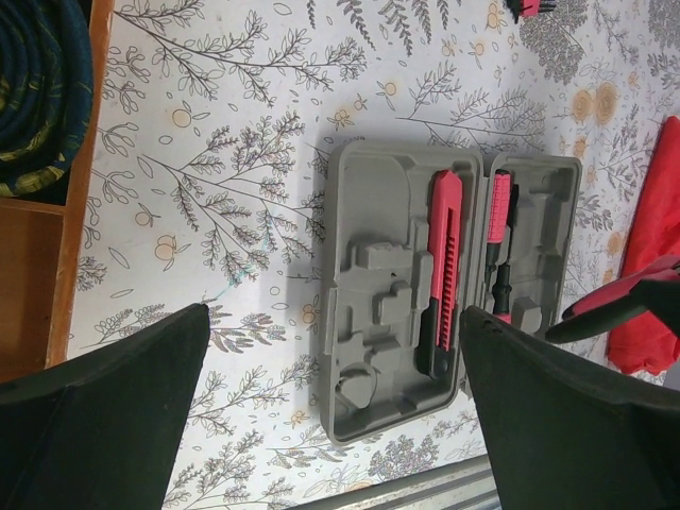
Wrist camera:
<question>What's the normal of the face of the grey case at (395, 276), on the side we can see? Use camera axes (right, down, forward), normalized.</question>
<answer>x=0.44, y=0.17, z=-0.88</answer>
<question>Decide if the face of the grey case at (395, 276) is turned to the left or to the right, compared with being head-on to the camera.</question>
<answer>Right</answer>
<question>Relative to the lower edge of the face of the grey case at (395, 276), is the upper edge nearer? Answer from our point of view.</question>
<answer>Yep</answer>
